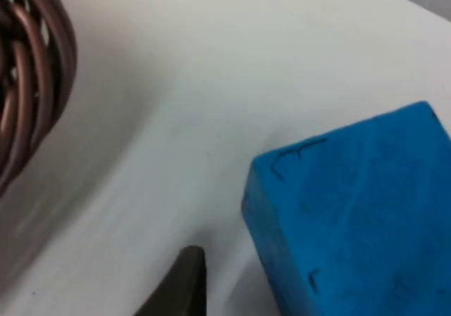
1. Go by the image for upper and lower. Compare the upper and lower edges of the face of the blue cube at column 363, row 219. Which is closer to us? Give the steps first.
Normal (right, down, forward): x=0.04, y=-0.39, z=-0.92
Result: The lower edge
